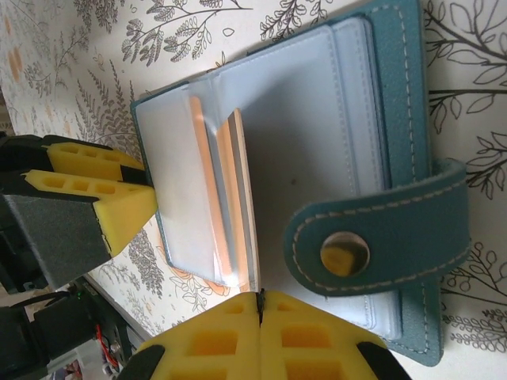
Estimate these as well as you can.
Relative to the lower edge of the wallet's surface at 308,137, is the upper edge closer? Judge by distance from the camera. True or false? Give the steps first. Normal (right, down, forward): [-0.67, 0.27, -0.69]
Result: true
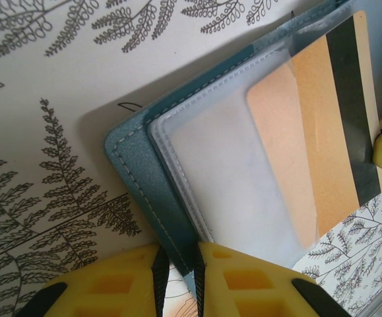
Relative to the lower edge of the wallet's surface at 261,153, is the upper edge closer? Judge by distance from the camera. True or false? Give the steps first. Normal (right, down, forward): [0.44, 0.28, -0.85]
Result: true
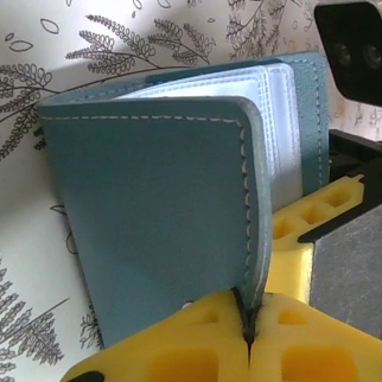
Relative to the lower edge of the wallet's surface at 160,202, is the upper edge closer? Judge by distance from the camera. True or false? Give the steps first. Normal (right, down, forward): [-0.65, 0.41, -0.64]
Result: true
